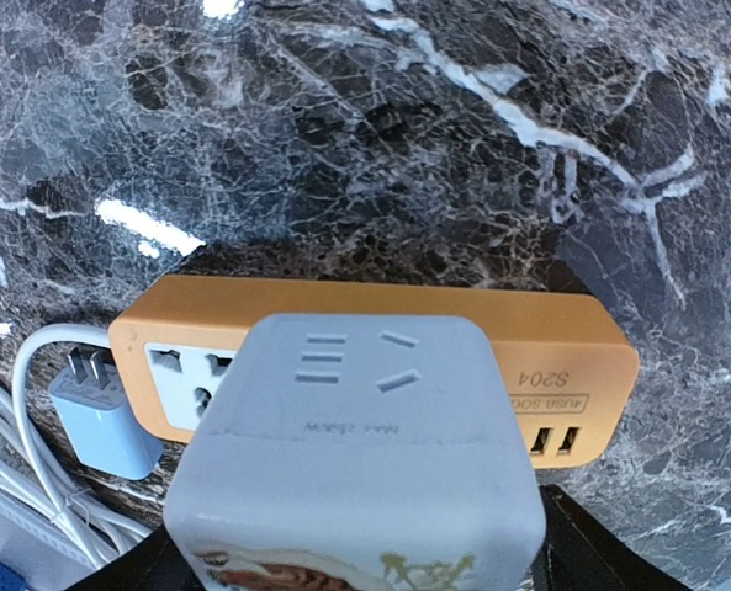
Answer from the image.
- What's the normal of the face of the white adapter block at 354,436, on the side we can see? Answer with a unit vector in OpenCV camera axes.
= x=-0.01, y=-0.89, z=-0.46
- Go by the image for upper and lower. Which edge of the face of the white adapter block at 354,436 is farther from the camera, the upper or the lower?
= upper
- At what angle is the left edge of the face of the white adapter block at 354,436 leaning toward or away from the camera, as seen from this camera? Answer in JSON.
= {"direction": "away", "degrees": 3}
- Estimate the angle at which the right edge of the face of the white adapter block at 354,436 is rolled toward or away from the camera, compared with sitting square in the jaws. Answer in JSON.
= {"direction": "away", "degrees": 1}
